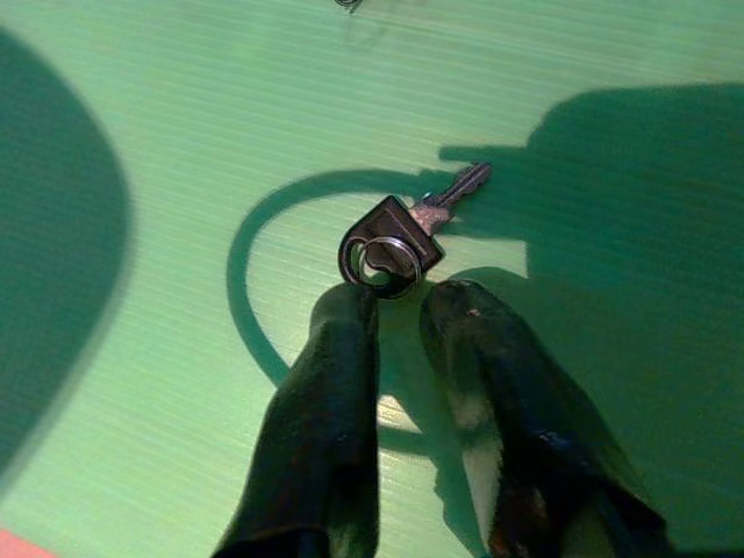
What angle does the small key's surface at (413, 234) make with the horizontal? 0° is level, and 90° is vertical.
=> 2 degrees
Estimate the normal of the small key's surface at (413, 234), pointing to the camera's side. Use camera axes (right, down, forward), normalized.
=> [-0.22, 0.07, -0.97]
